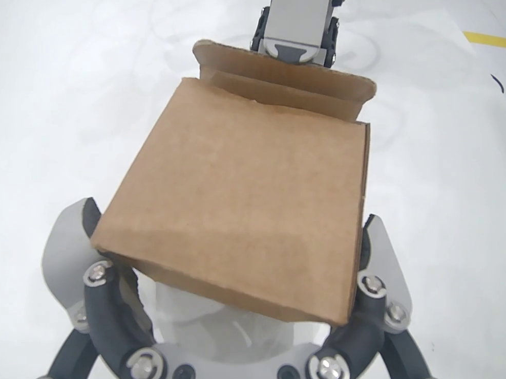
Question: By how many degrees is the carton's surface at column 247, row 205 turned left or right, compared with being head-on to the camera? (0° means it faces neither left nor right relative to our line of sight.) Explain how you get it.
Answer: Normal (right, down, forward): [0.08, -0.50, -0.86]
Result: 4 degrees right

